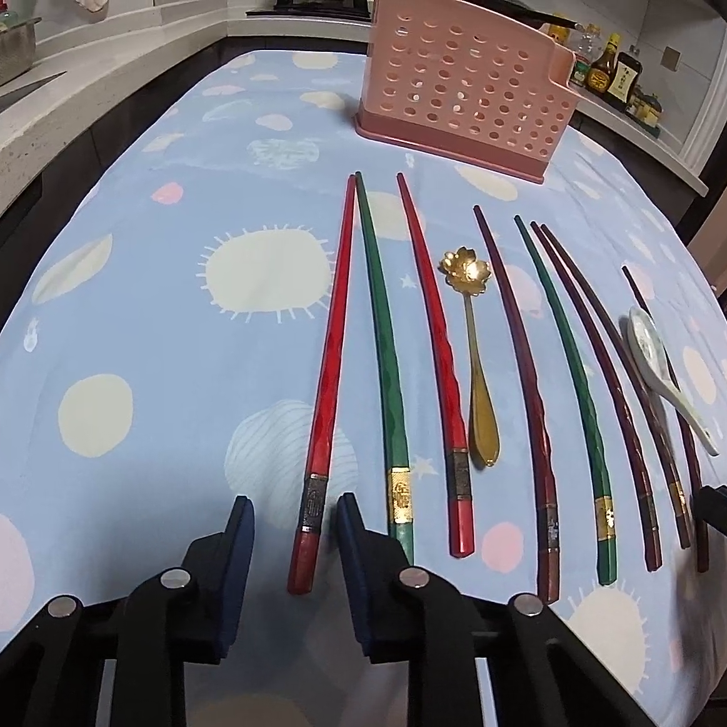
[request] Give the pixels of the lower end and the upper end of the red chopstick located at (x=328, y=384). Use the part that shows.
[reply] (x=299, y=595) and (x=351, y=174)
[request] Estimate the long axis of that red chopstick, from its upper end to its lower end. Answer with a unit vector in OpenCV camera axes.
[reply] [-0.06, 0.83, -0.56]
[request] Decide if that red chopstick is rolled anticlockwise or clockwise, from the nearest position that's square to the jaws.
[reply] clockwise
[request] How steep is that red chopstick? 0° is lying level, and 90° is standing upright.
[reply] 0°
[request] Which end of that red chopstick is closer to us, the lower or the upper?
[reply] the lower end
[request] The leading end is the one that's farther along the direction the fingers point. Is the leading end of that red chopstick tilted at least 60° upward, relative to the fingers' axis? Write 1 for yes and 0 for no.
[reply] 0
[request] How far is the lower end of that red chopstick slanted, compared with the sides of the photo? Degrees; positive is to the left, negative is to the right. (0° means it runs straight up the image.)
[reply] 7
